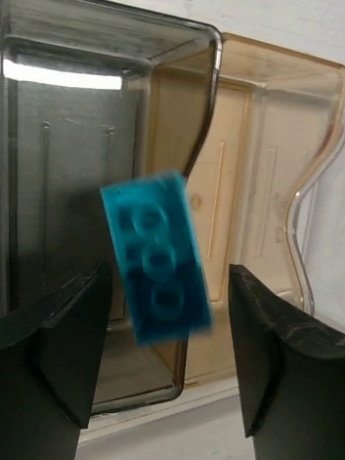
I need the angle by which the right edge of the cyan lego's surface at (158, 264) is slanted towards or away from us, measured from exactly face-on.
towards us by 4°
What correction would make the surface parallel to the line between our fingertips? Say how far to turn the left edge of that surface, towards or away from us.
turn it away from us by 1°
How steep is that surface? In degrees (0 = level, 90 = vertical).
32°
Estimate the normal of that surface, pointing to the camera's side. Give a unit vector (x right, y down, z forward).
[-0.03, 0.05, -1.00]
